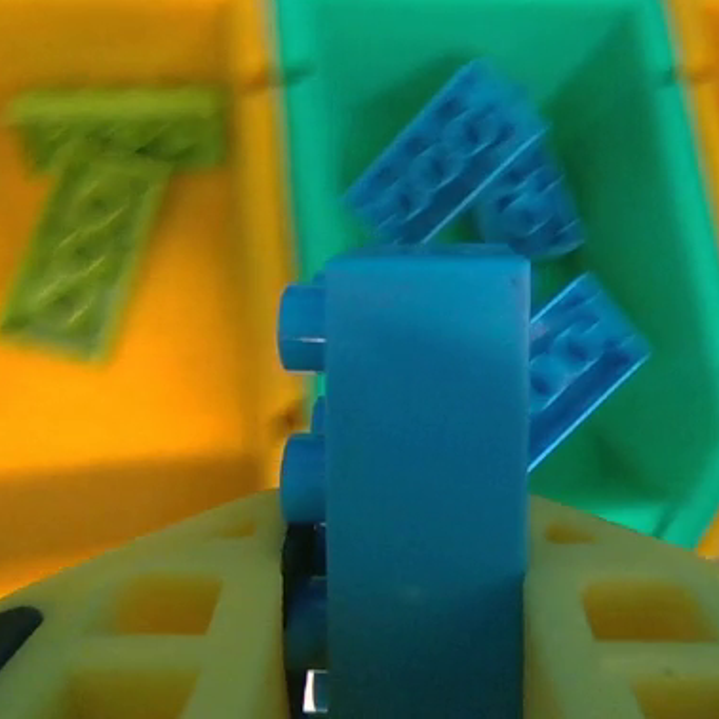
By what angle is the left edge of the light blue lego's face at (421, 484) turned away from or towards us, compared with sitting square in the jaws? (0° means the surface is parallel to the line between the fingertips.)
Away from us by 1°.

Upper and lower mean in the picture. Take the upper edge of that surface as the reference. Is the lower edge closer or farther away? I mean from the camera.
Farther away.

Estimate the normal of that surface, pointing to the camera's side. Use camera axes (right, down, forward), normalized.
[-0.09, 0.22, -0.97]

